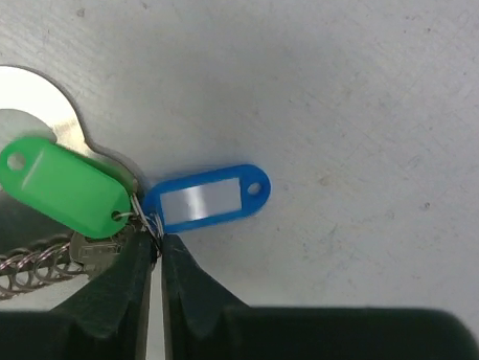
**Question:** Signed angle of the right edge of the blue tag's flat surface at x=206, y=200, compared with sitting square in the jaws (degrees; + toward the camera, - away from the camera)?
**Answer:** -2

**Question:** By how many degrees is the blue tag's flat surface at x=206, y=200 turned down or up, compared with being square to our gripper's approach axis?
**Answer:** 26 deg up

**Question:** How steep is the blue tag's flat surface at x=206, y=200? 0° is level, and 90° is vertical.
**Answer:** 5 deg

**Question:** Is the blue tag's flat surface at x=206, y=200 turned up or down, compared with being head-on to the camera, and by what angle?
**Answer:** 26 deg down

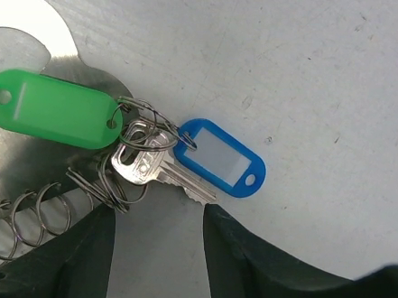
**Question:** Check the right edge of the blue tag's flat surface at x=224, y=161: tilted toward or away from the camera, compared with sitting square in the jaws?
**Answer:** Away from the camera

